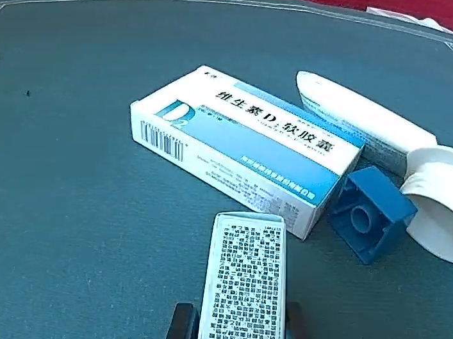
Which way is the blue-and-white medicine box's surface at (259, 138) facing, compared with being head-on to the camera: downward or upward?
Up
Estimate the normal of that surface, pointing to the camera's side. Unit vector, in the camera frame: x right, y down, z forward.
x=0.09, y=-0.72, z=-0.68
